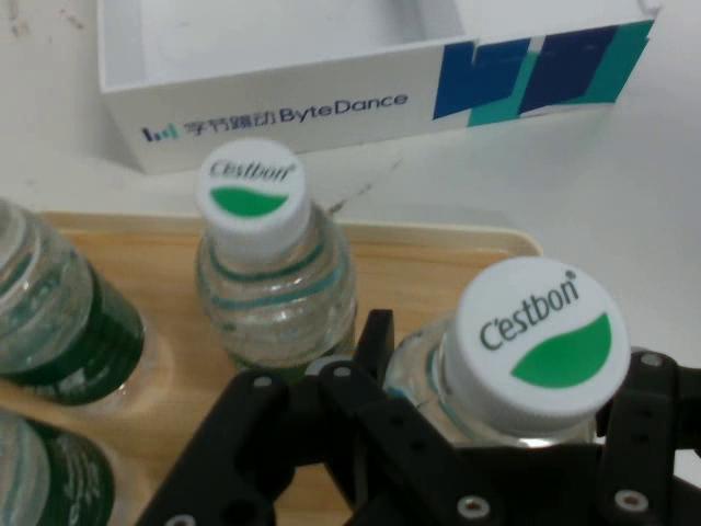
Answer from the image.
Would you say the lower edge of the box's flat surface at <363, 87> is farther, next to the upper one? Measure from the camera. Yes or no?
Yes
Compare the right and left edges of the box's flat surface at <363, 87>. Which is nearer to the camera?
Left
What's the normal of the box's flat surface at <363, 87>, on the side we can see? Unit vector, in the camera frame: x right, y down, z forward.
(0.18, 0.90, -0.40)
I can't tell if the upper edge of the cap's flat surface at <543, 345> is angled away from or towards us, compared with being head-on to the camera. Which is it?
Away
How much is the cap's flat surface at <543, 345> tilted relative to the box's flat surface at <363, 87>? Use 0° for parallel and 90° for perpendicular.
81 degrees
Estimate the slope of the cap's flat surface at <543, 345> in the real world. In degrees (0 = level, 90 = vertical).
9 degrees
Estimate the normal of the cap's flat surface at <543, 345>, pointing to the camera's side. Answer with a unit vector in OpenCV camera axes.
(-0.04, -0.55, -0.83)
